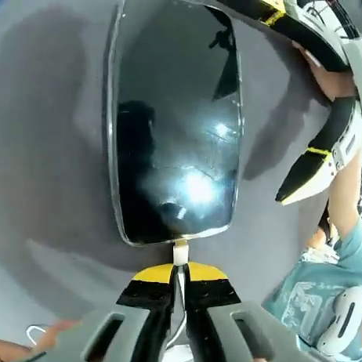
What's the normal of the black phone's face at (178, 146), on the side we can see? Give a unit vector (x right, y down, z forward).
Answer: (0.34, 0.23, -0.91)
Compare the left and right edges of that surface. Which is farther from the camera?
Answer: The right edge.
